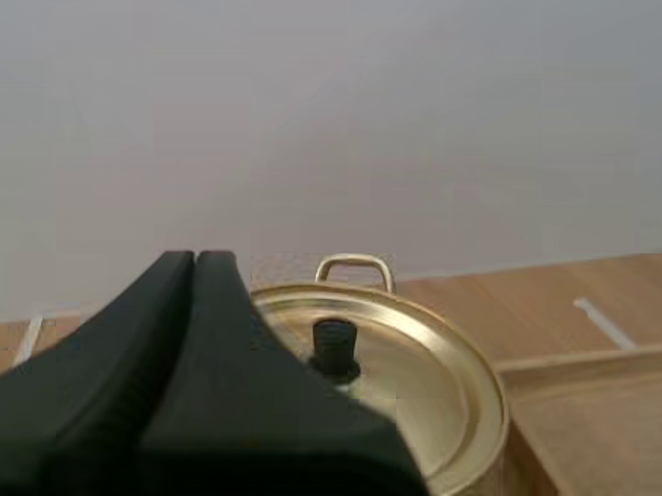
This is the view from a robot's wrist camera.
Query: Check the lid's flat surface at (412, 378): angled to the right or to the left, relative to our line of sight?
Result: Right.
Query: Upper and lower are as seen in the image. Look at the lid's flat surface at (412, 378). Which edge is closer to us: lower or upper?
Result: Lower.
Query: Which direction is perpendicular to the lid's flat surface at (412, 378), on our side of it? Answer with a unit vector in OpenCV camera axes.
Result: x=0.15, y=-0.90, z=-0.41
